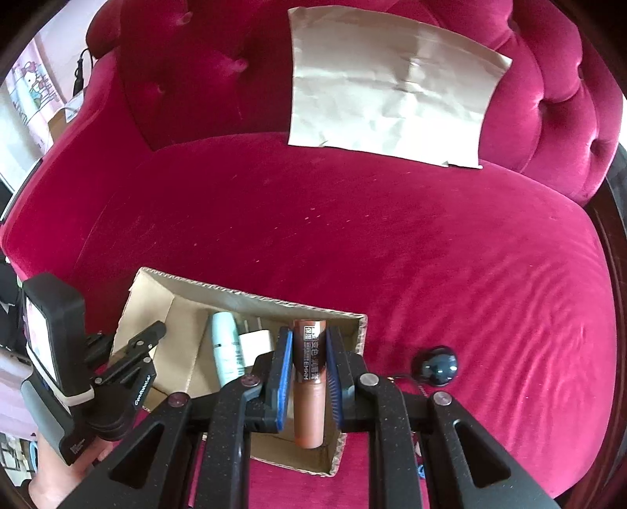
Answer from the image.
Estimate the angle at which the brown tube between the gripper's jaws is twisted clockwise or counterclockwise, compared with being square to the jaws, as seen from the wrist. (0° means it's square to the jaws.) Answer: 1 deg counterclockwise
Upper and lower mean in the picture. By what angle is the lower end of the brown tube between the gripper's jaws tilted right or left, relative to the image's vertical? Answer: 1 deg right
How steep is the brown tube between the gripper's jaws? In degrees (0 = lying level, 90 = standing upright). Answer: 24 deg
